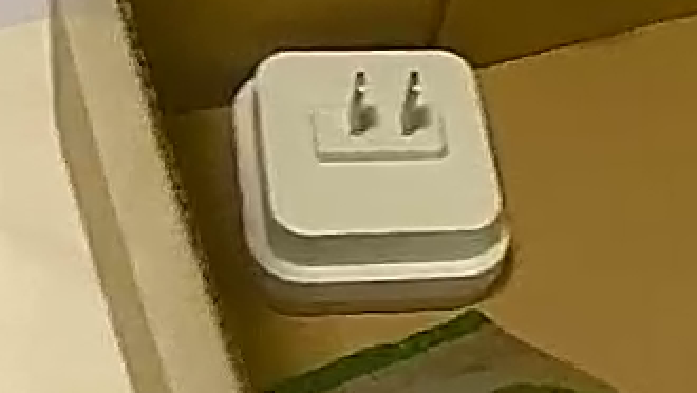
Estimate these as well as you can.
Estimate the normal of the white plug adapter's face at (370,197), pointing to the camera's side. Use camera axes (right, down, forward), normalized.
x=0.11, y=-0.52, z=-0.84
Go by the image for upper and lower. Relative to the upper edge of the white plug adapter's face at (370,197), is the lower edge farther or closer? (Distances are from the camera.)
closer
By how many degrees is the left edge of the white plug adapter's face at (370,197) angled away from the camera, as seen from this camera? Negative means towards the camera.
-8
